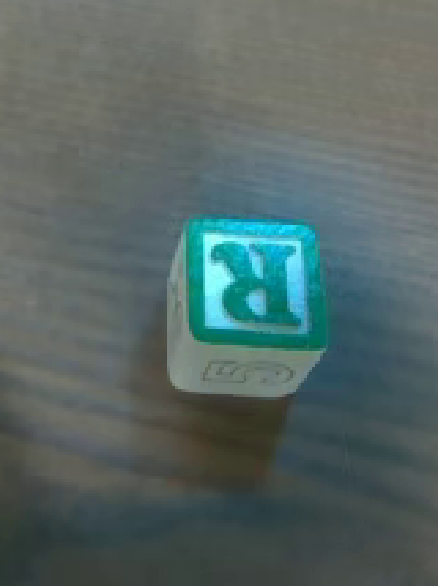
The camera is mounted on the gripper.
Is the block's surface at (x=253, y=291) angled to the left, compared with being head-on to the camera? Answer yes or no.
no
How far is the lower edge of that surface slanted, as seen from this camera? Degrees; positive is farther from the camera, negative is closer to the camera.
-23
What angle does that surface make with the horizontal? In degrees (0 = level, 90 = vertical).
3°
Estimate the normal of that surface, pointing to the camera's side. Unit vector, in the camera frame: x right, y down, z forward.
[0.14, -0.38, -0.91]
